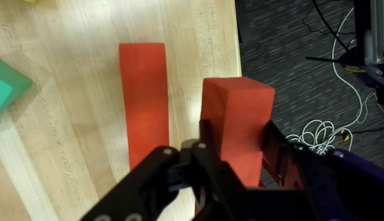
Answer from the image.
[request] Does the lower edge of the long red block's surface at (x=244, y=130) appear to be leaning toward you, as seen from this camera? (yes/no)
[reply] no
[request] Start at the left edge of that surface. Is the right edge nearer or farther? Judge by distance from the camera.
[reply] farther
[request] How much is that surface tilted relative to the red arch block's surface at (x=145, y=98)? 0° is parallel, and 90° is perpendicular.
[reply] 2°
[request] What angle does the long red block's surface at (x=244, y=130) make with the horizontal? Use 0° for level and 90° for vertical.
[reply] 1°
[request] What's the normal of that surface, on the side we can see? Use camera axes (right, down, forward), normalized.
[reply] [0.23, 0.31, -0.92]
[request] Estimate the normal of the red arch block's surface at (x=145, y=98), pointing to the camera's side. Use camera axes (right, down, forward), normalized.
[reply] [0.21, 0.29, -0.93]
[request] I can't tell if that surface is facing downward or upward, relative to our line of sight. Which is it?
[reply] downward
